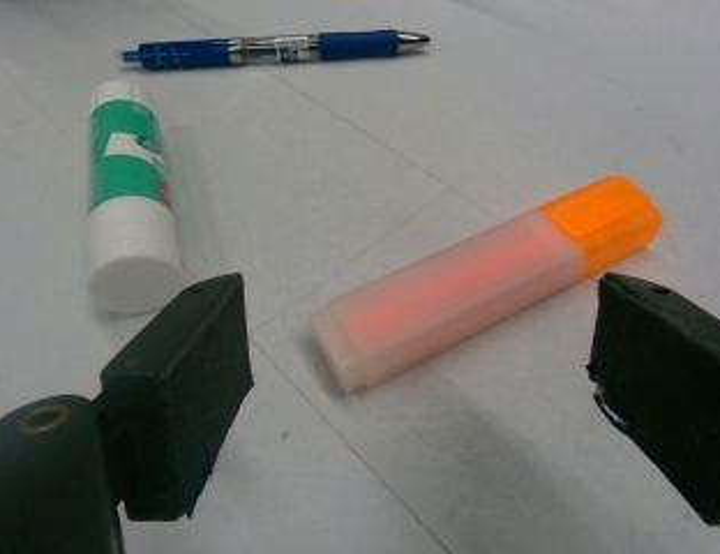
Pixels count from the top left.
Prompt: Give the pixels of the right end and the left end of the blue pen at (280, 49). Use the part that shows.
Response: (428, 40) and (122, 58)

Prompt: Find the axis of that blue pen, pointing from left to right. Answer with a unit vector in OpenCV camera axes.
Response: x=1.00, y=-0.08, z=0.02

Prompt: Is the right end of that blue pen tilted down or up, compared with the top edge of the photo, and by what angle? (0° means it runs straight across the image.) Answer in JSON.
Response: {"direction": "up", "degrees": 3}

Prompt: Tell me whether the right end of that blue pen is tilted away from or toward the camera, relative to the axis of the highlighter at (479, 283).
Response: toward

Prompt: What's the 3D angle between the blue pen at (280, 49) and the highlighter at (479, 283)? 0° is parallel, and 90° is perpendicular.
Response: 23°

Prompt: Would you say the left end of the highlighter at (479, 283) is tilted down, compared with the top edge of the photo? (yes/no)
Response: yes

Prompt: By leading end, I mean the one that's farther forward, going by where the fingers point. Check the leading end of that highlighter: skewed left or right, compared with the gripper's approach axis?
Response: right

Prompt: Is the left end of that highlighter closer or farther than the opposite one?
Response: closer

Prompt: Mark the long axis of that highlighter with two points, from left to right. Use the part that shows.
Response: (325, 359) and (652, 198)

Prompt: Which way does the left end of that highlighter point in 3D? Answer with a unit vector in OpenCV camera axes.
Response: x=-0.89, y=0.40, z=-0.22

